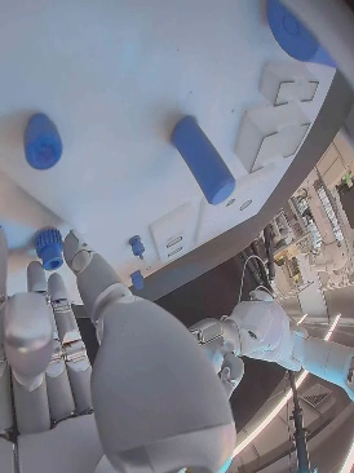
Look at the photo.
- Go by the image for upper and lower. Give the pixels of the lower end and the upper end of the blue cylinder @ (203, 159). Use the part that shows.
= (227, 197) and (176, 125)
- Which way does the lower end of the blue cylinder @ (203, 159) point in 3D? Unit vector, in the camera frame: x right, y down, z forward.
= [0.51, 0.83, -0.25]
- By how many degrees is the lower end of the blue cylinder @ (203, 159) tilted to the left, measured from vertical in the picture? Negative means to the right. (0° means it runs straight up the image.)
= -35
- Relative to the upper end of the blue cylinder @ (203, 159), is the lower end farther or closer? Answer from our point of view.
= Closer.
